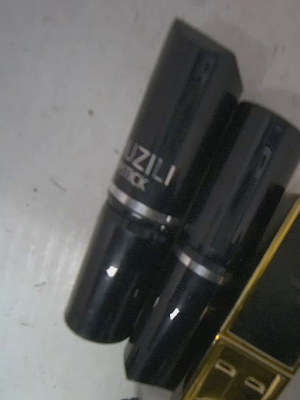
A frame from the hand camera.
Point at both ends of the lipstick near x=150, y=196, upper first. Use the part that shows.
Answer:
x=214, y=39 and x=91, y=340
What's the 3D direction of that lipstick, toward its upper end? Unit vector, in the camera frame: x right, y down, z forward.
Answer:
(0.40, -0.90, -0.17)
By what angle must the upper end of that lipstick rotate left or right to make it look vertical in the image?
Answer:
Turn it 22° left.
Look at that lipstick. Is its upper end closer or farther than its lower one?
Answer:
Closer.
